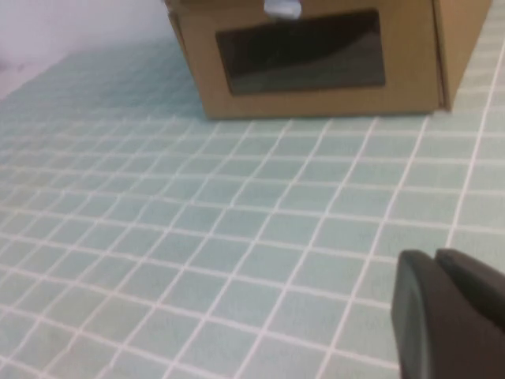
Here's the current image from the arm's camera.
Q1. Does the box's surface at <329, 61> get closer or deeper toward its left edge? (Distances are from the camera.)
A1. deeper

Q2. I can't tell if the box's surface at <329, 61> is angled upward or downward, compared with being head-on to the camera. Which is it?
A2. downward

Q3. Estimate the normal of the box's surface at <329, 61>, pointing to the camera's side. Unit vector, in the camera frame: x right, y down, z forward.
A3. x=-0.48, y=0.61, z=-0.63

